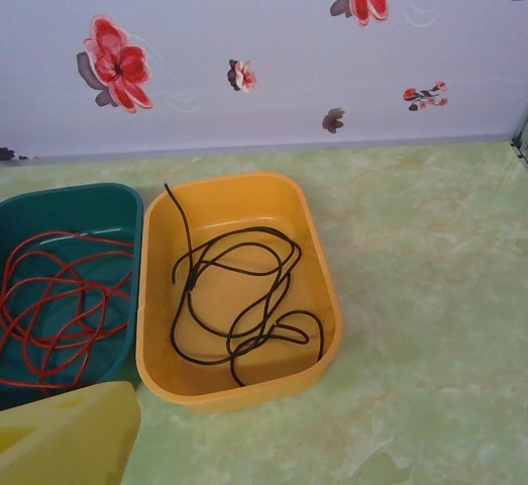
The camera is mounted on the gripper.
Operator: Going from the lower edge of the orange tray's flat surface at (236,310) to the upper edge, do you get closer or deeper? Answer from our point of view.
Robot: Deeper.
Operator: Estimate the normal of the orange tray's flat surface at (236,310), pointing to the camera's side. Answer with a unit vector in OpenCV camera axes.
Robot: x=-0.09, y=-0.64, z=-0.76
